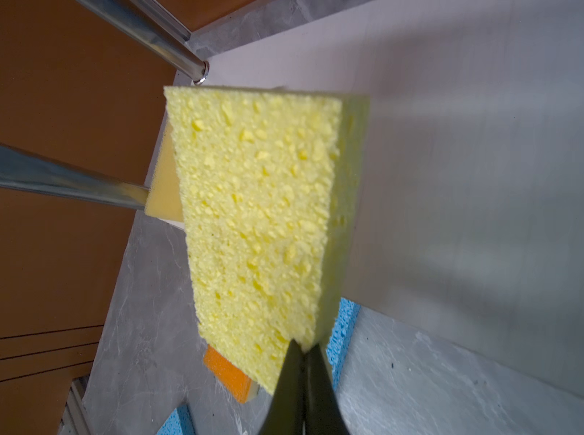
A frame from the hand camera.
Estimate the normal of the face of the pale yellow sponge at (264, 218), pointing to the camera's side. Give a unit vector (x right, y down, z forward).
(-0.55, 0.27, -0.79)

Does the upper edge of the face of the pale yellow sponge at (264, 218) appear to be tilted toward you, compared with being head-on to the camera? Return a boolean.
True

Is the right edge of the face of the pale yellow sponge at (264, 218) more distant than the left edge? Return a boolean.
False

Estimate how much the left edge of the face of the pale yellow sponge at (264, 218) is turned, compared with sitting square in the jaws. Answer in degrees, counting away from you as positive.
32

